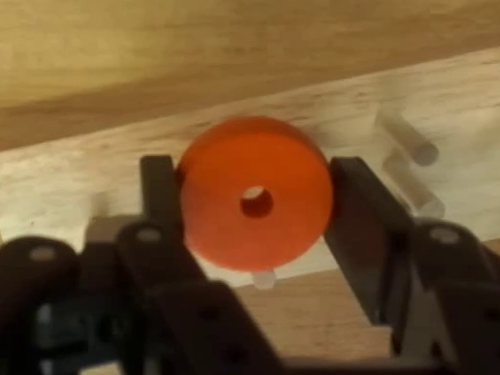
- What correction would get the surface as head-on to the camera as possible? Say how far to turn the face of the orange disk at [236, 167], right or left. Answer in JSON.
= {"turn": "left", "degrees": 10}
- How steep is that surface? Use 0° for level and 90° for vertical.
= 9 degrees.
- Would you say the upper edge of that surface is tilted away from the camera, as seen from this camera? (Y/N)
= N
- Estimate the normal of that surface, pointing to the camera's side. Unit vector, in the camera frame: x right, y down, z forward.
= x=0.18, y=0.25, z=-0.95
